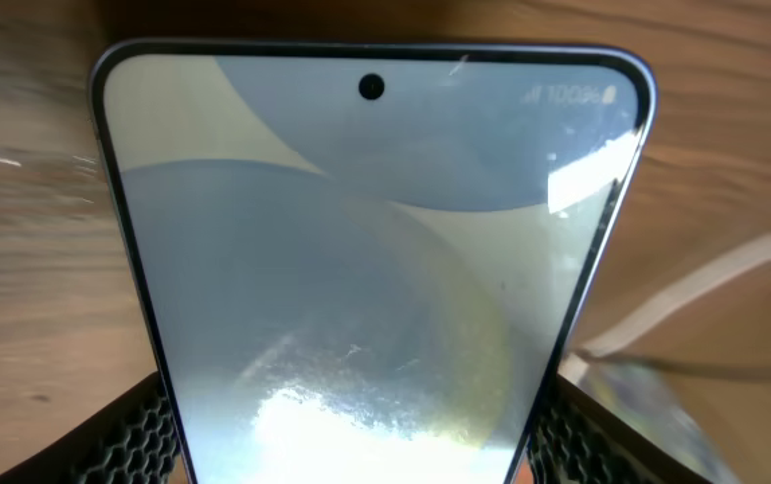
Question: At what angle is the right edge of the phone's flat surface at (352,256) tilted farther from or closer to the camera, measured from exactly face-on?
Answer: 0°

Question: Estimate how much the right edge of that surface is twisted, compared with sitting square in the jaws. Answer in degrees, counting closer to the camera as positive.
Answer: 1

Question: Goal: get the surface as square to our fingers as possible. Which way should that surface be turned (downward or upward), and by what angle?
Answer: turn it 2° up

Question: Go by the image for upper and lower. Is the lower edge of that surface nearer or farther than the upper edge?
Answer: farther

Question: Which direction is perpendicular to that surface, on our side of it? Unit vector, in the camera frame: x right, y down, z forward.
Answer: (0.07, 0.47, -0.88)

